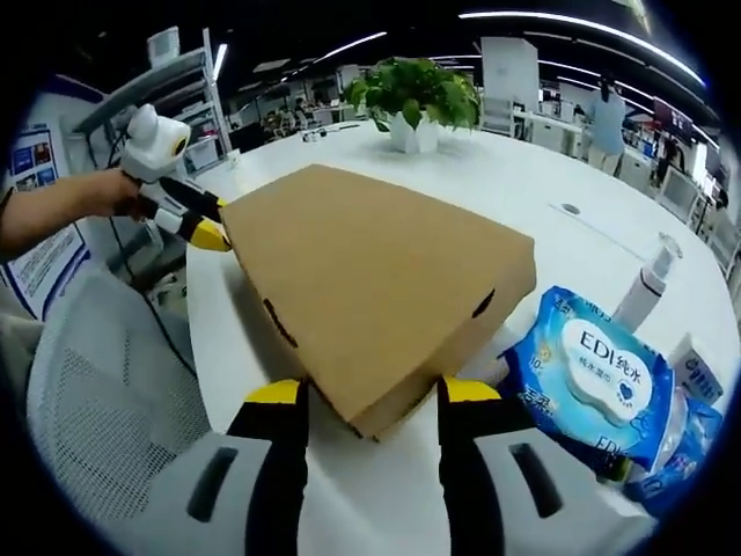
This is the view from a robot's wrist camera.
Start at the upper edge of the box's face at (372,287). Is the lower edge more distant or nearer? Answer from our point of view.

nearer

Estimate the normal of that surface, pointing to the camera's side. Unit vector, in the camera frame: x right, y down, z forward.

[-0.13, -0.71, -0.69]

